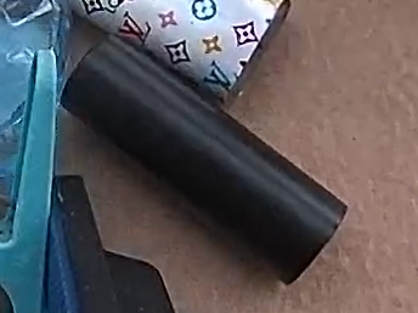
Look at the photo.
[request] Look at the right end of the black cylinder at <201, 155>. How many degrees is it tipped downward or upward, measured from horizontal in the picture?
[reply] 37° down
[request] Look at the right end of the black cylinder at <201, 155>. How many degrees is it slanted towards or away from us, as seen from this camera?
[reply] 2° towards
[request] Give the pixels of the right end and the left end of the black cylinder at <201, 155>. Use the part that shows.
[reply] <323, 248> and <78, 62>
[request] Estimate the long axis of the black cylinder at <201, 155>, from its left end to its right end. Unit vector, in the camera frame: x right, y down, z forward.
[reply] [0.80, 0.60, -0.03]
